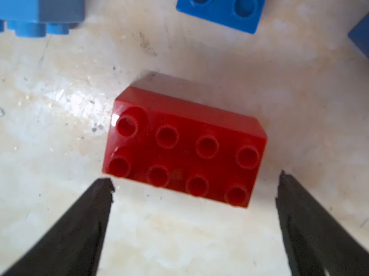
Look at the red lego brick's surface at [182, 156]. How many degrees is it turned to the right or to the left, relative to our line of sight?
2 deg to the left

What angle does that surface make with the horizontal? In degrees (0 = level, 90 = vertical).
1 deg

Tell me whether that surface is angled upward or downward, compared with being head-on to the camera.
downward

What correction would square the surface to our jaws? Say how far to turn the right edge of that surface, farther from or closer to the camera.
0 deg

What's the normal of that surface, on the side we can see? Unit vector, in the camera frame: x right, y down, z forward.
(-0.02, 0.42, -0.91)

